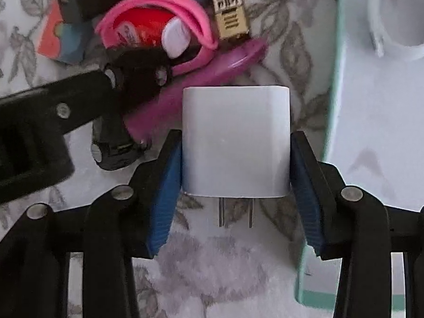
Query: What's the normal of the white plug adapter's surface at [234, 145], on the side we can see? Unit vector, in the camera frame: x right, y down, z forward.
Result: x=-0.11, y=0.14, z=-0.98
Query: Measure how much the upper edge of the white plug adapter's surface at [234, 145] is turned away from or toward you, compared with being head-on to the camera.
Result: 5 degrees toward
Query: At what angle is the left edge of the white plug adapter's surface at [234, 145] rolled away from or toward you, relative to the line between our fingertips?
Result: 3 degrees away
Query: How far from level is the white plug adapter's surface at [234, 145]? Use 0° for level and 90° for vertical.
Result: 10 degrees
